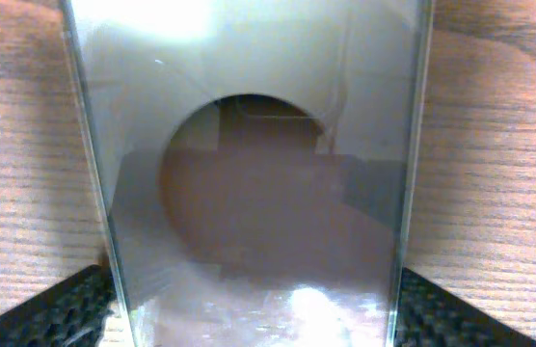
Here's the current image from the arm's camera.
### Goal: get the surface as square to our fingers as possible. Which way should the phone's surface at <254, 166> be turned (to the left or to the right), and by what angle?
0°

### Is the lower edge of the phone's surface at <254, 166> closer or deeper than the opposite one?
deeper

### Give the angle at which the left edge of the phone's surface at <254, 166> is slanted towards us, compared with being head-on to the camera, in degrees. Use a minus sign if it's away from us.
1

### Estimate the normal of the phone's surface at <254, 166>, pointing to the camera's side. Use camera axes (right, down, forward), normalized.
x=0.05, y=0.26, z=-0.97

